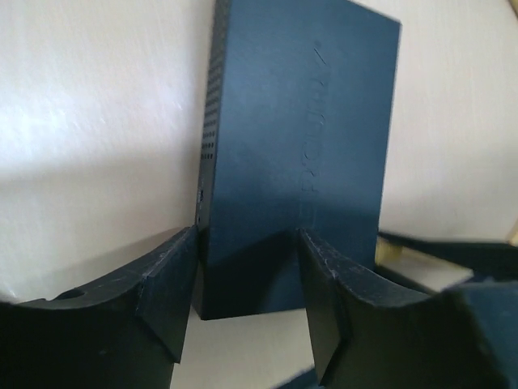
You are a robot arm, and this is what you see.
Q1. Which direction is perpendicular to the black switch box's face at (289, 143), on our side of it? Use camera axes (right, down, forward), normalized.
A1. x=0.42, y=0.11, z=-0.90

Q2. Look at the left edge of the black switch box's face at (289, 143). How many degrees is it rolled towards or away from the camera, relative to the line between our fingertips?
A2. 25° towards the camera

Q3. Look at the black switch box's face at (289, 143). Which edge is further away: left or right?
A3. the right edge

